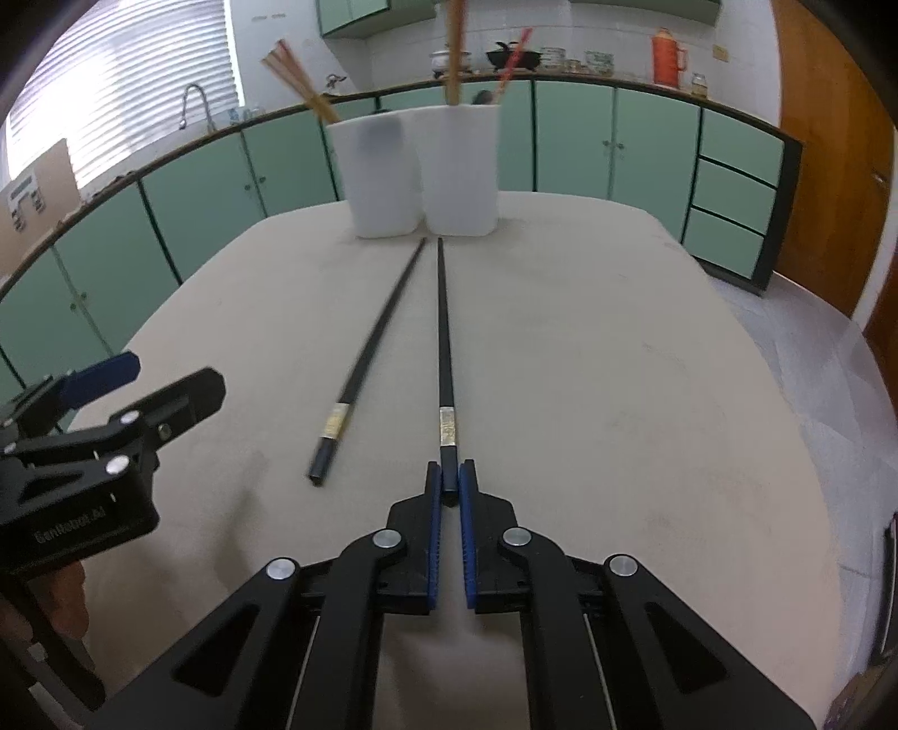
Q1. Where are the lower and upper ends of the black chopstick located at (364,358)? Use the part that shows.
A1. (312,484) and (425,237)

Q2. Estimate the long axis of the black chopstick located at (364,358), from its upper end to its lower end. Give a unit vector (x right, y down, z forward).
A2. (-0.14, 0.68, -0.72)

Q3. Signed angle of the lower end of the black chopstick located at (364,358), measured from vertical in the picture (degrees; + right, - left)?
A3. -25

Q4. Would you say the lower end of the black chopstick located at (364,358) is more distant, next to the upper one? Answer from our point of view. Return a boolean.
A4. false

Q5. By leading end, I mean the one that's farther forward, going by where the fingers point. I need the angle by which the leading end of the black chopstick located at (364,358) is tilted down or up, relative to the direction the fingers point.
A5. up by 31°

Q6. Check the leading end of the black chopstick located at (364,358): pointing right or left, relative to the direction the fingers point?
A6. right

